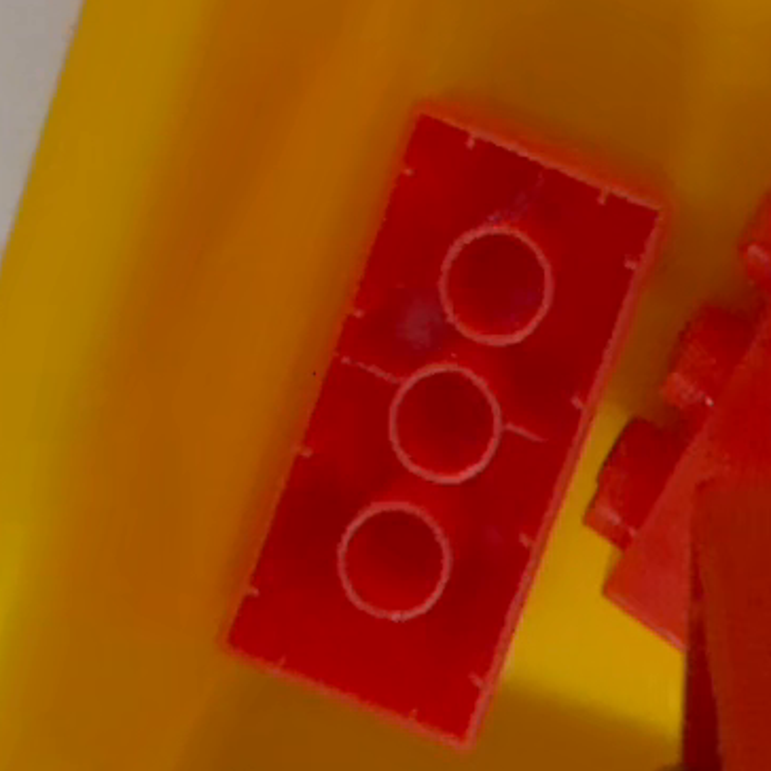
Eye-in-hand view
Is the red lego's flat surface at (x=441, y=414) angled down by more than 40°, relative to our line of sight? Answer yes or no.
no
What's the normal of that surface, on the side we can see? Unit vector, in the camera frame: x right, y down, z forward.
[-0.16, 0.25, -0.96]
